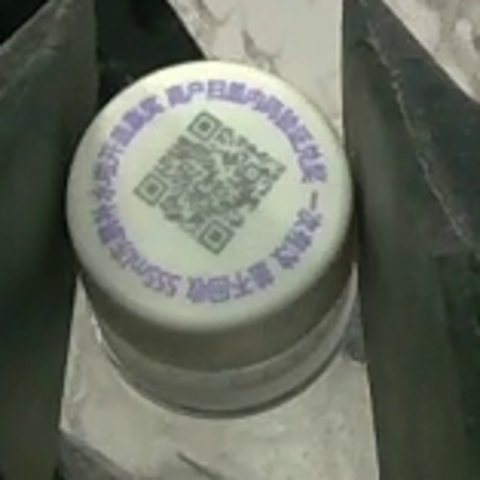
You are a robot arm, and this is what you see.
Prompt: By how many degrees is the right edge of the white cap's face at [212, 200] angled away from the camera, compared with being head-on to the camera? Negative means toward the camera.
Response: -5

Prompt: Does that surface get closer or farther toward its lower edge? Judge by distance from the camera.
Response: closer

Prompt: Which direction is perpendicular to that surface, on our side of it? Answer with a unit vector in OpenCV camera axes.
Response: (-0.07, -0.26, -0.96)

